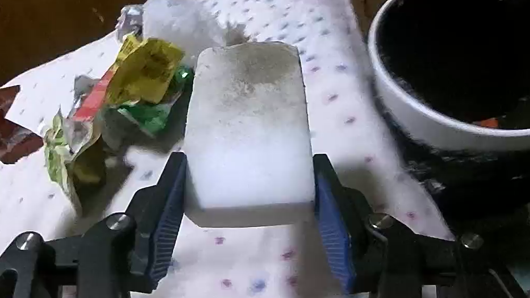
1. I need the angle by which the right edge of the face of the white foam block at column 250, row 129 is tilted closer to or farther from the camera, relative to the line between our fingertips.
closer by 12°
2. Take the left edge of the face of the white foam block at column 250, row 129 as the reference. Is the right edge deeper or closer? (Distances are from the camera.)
closer
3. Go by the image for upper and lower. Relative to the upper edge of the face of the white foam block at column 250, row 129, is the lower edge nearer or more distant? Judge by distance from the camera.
nearer
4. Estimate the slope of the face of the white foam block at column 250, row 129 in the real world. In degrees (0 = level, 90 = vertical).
14°
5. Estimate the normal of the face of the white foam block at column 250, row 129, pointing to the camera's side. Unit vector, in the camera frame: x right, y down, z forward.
(-0.15, -0.45, -0.88)
